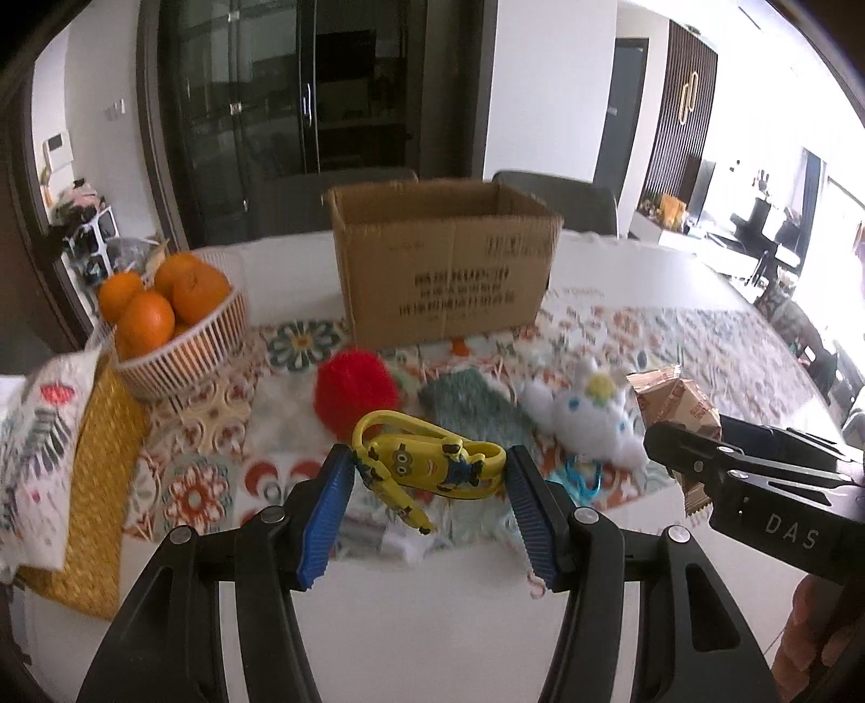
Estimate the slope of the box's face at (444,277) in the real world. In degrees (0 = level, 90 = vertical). 89°
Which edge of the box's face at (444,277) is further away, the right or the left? right
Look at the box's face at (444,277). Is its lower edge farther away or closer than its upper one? farther away
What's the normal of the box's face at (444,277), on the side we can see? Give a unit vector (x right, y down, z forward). [0.29, 0.69, -0.66]
